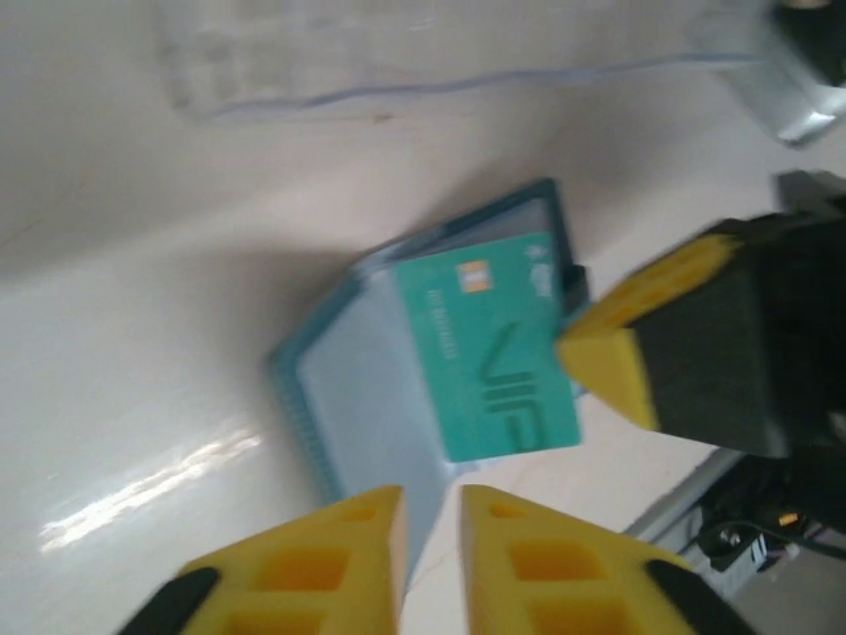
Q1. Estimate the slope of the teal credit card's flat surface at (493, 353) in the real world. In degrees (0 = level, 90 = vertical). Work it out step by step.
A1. Normal (right, down, forward): x=-0.10, y=0.33, z=-0.94
Up: x=0.51, y=0.21, z=-0.83
Result: 37°

